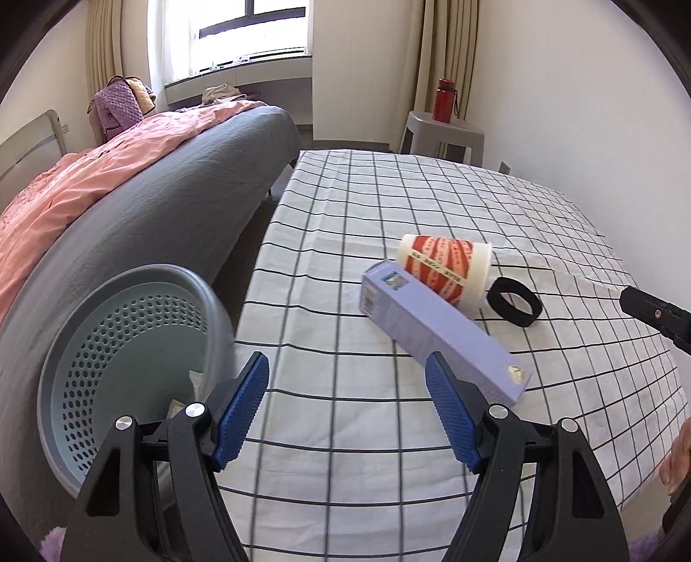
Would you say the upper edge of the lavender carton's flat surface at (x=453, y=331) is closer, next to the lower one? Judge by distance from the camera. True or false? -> false
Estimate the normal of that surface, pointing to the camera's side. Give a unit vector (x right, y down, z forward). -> (0.03, -0.70, -0.71)
